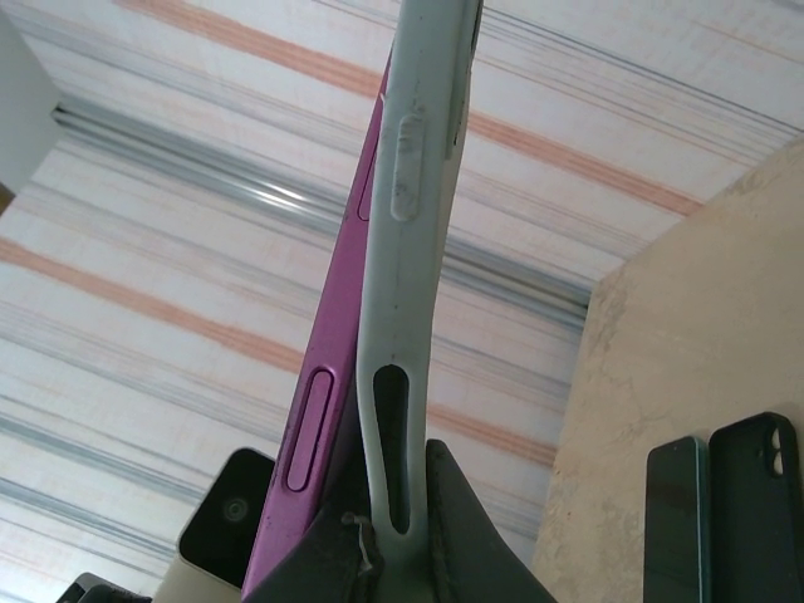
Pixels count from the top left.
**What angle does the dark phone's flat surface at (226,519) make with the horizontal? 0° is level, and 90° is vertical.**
88°

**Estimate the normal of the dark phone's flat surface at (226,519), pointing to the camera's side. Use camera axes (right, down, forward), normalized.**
(0.21, -0.47, -0.86)

